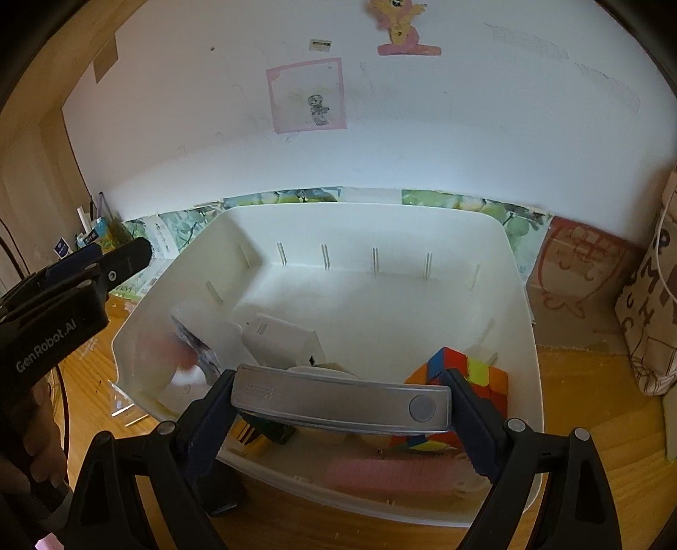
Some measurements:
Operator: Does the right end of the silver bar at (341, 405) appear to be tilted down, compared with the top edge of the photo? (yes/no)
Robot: yes
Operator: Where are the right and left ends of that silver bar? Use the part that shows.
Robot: (452, 414) and (232, 383)
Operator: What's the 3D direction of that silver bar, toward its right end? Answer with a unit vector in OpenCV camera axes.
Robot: x=0.99, y=0.13, z=-0.09
